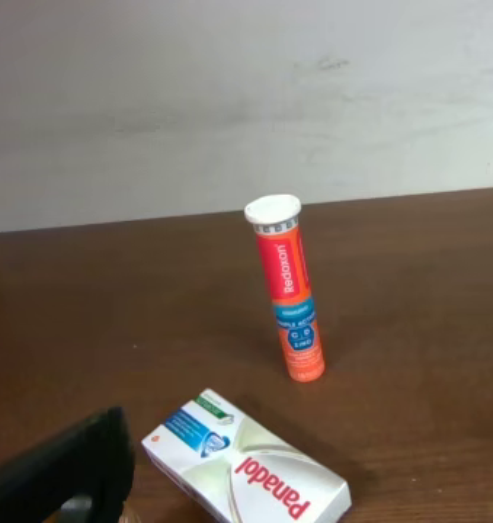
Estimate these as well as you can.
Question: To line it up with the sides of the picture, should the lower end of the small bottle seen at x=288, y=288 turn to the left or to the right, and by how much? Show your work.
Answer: Ends: lower x=311, y=380; upper x=266, y=196
Result: turn it 14° to the left

